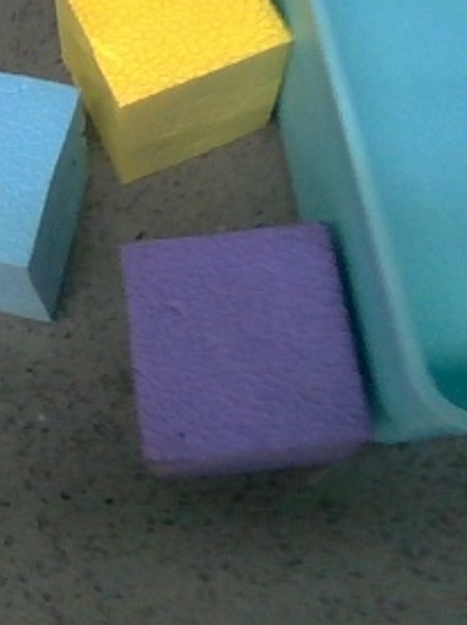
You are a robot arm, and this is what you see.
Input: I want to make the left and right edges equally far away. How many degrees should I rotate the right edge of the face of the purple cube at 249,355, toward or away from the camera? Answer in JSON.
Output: {"turn": "toward", "degrees": 4}
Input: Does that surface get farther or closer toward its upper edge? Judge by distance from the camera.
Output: Farther
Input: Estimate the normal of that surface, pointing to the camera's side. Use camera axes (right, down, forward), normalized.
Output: (0.05, -0.25, -0.97)
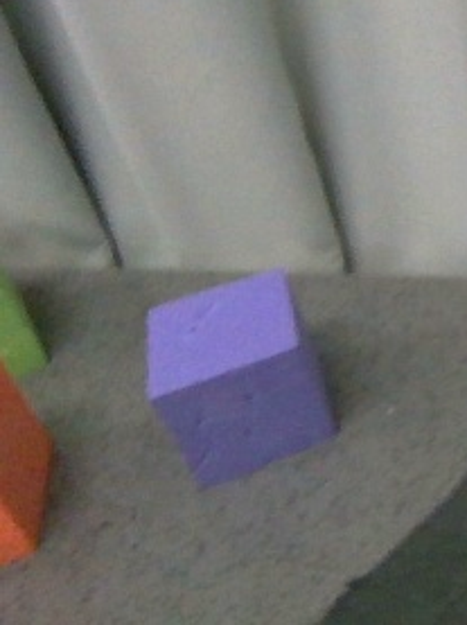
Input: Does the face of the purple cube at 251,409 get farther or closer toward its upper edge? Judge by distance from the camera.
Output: Closer
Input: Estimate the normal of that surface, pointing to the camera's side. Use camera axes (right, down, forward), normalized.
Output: (0.15, 0.62, -0.77)
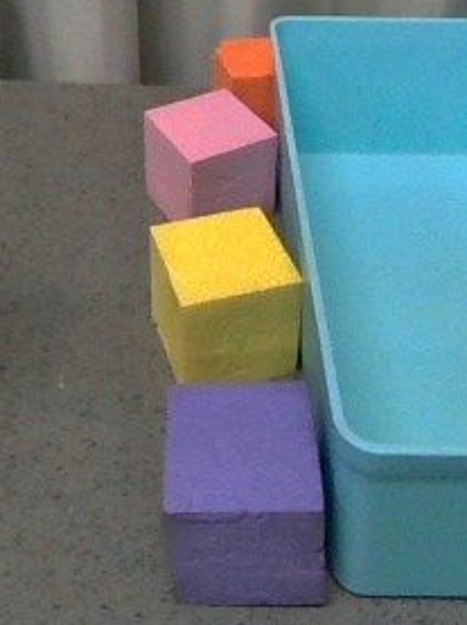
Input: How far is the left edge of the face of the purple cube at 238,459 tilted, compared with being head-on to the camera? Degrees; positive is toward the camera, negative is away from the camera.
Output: -1
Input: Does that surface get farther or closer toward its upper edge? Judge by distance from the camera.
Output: Farther
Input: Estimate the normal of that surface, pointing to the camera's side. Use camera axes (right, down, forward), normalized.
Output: (-0.02, -0.71, -0.70)
